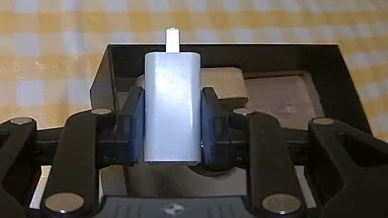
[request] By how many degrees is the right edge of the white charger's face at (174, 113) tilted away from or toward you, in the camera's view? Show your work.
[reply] Normal (right, down, forward): [0.06, -0.29, -0.95]
Result: 1° away from me
